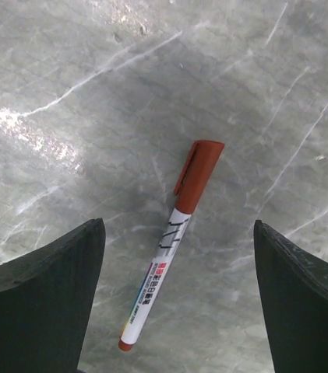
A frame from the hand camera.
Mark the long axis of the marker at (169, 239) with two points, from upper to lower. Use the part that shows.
(211, 138) and (124, 351)
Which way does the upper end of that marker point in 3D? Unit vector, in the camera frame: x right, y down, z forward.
[0.34, -0.89, -0.30]
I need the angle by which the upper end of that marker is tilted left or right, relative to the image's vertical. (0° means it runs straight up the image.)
Right by 22°
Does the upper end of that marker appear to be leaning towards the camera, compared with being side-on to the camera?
Yes
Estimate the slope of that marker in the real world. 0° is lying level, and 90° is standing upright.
0°
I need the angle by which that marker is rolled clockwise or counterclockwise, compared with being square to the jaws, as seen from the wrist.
Clockwise by 25°
